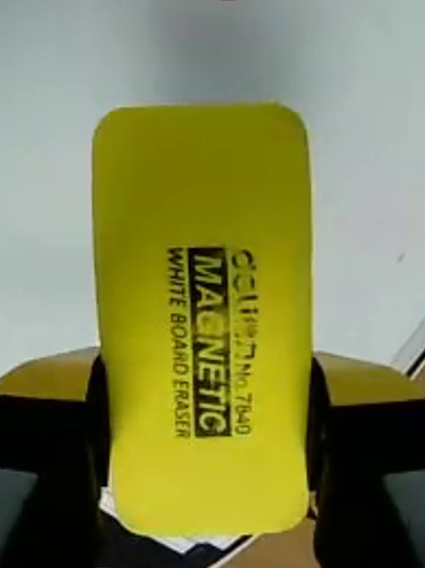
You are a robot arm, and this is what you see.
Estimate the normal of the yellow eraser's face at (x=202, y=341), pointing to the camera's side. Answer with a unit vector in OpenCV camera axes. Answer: (0.02, 0.15, -0.99)
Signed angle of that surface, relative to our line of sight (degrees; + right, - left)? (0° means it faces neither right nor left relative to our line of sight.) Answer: 0
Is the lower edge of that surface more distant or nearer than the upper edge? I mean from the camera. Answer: More distant.
